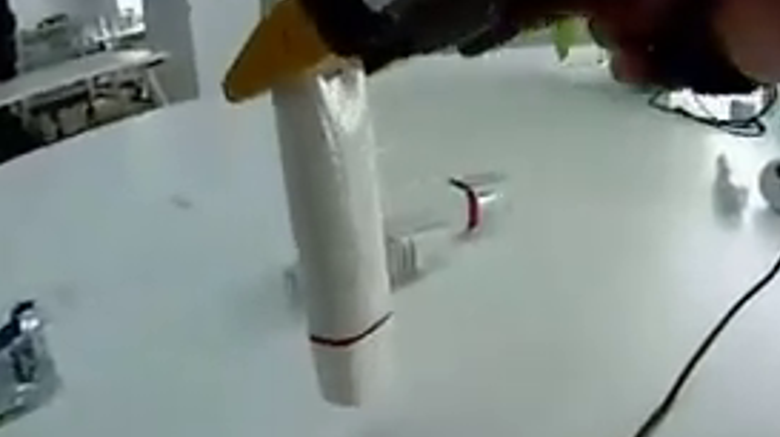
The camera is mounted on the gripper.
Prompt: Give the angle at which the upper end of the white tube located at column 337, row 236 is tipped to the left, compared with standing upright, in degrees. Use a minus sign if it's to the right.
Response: 3

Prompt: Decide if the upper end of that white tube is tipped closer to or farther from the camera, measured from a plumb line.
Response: Farther from the camera

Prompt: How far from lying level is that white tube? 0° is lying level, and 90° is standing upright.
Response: 80 degrees

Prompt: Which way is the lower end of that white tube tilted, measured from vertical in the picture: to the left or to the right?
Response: To the right

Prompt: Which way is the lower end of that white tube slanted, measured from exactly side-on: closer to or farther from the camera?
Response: Farther from the camera

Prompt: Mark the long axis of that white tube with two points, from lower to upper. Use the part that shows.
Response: column 363, row 403 and column 312, row 70

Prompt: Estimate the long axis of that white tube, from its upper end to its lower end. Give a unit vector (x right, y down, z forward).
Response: [0.11, 0.96, 0.25]

